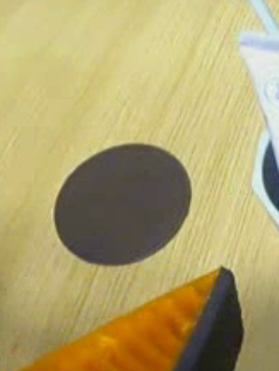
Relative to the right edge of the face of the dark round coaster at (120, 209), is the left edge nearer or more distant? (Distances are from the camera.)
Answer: more distant
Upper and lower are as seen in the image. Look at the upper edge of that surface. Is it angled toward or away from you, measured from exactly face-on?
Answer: away from me
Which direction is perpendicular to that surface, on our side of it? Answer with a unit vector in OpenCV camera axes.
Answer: [-0.40, -0.48, -0.78]
